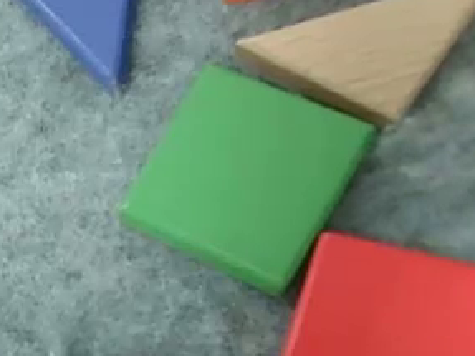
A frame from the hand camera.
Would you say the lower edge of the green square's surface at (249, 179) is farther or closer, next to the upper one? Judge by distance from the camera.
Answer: closer
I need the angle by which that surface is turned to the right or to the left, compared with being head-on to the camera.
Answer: 2 degrees right
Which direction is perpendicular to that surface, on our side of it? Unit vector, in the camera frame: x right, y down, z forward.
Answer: (0.01, -0.38, -0.93)
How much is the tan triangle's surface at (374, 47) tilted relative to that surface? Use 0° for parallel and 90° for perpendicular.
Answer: 1 degree
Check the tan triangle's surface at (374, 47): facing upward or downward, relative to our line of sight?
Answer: up
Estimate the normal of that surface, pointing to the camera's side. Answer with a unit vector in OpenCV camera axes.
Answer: (0.00, -0.36, -0.93)
